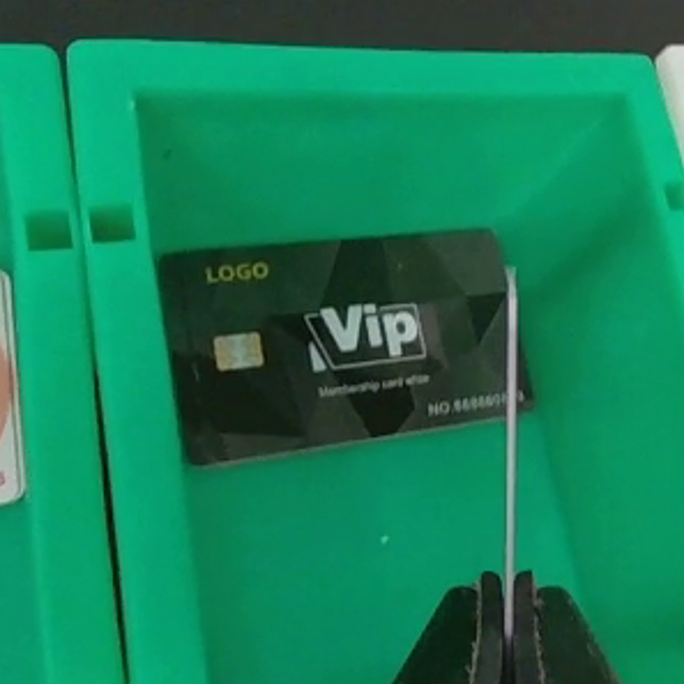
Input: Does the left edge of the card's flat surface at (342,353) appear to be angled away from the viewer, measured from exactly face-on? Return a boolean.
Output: False
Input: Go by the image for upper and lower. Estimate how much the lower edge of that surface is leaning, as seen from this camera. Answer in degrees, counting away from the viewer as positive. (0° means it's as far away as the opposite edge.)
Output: -17
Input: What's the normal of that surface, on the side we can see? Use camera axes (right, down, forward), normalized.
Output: [0.18, -0.30, -0.94]
